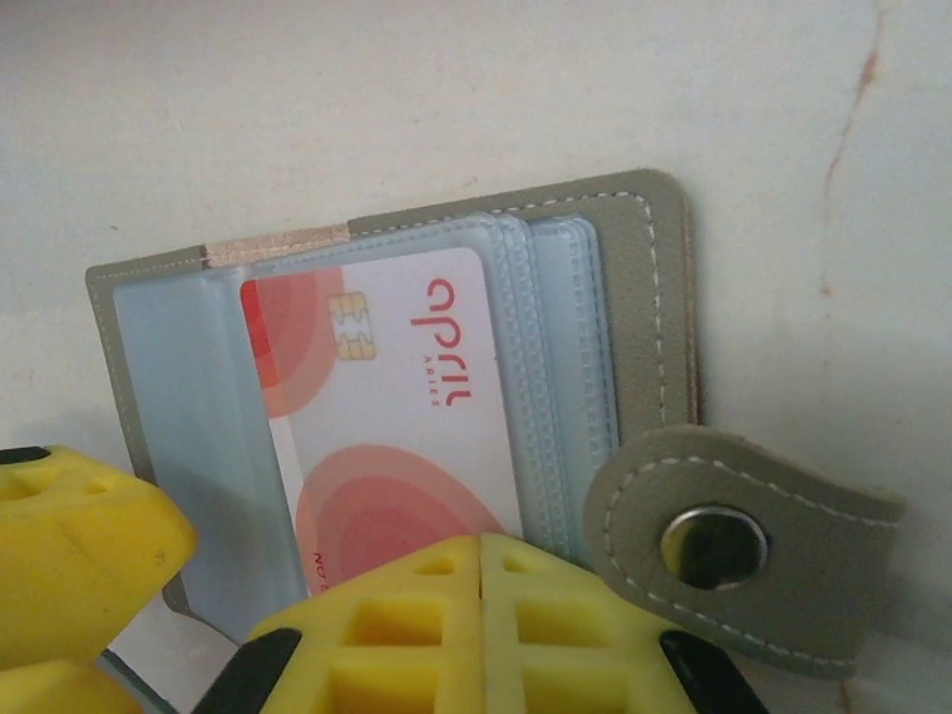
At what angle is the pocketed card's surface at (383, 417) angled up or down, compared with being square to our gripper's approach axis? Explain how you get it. Normal (right, down, forward): [-0.53, 0.22, -0.82]
Fingers: [0.01, -0.45, 0.89]
Result: 11° up.
